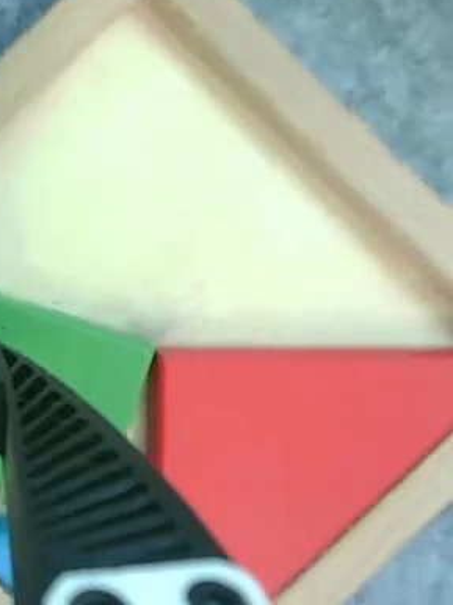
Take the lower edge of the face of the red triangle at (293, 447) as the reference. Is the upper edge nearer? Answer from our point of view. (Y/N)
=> Y
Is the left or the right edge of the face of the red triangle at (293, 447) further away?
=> Right
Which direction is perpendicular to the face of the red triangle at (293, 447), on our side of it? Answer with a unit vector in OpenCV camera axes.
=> [0.35, 0.14, -0.93]
